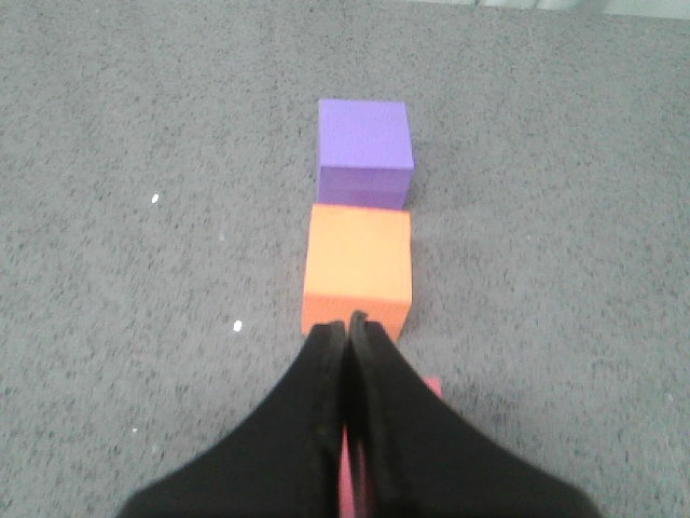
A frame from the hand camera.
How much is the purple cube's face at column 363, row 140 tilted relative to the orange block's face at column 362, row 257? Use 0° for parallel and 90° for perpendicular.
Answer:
0°
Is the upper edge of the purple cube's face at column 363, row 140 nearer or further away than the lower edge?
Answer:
further away
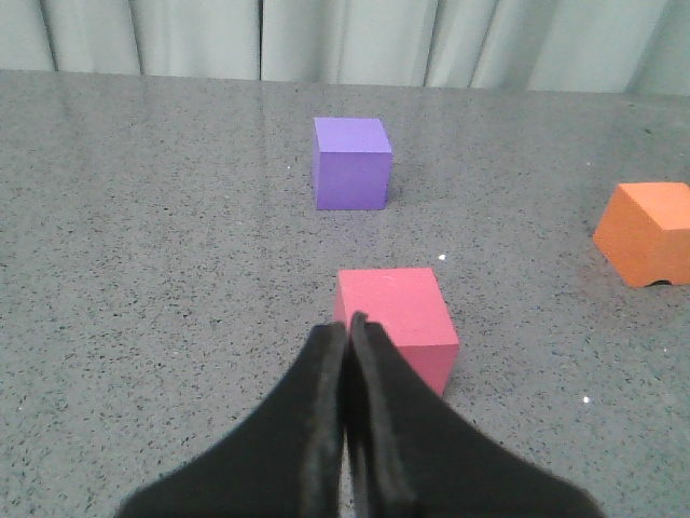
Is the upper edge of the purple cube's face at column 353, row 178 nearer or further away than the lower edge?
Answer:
nearer
